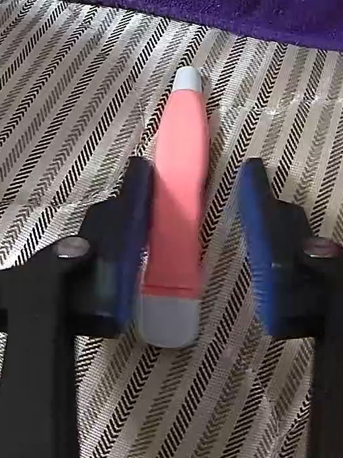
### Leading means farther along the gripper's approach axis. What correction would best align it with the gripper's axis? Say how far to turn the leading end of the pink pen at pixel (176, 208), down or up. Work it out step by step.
Ends: upper (188, 66); lower (165, 347)
Axis, lower to upper (right, down, forward): (0.09, -0.97, 0.22)
Fingers: (0.05, -0.61, 0.79)
Result: Turn it 40° down.

